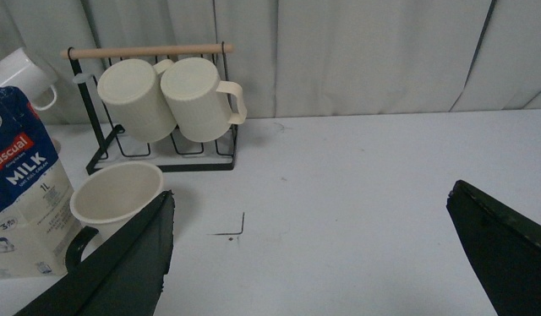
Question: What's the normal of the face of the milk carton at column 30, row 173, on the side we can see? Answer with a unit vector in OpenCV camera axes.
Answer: x=0.96, y=0.15, z=-0.22

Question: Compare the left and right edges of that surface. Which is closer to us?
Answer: left

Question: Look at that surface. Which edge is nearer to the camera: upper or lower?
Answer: upper

